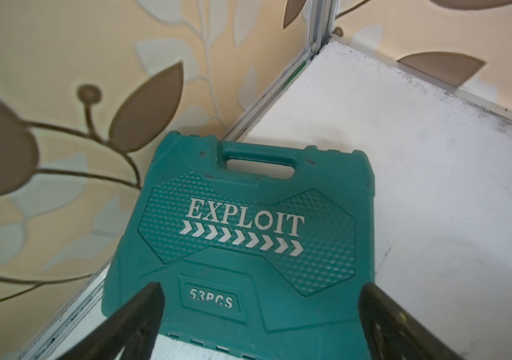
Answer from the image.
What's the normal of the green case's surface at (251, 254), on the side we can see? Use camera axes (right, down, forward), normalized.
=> (-0.12, -0.37, -0.92)
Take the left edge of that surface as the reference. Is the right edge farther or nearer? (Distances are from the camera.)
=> nearer
